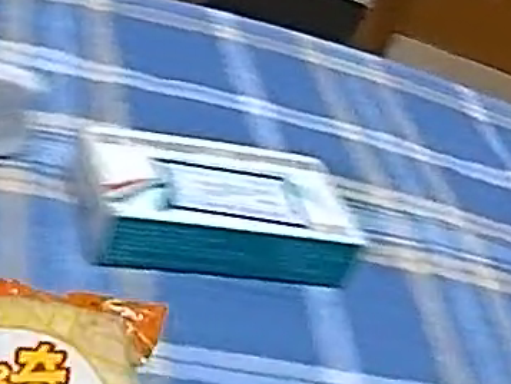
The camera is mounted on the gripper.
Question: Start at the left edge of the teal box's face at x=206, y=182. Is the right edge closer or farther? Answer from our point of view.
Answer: Farther

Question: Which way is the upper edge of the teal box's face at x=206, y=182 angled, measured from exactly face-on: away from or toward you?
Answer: Away

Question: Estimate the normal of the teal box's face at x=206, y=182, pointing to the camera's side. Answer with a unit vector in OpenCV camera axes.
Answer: [0.36, -0.79, -0.50]

